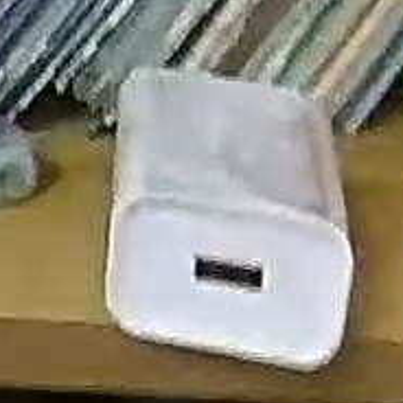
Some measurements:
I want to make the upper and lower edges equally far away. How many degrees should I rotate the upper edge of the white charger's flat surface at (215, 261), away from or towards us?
turn it away from us by 9 degrees
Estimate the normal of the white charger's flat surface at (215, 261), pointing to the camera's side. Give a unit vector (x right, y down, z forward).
[-0.02, 0.12, -0.99]
